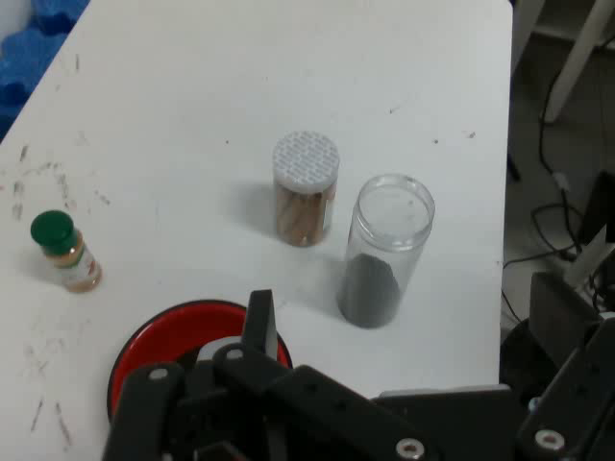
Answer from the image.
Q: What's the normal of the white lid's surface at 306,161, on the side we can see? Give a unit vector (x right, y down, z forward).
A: x=0.04, y=-0.49, z=-0.87
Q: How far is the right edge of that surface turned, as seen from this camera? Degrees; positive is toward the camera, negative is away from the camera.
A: -3
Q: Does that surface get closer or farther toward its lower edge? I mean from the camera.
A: Closer
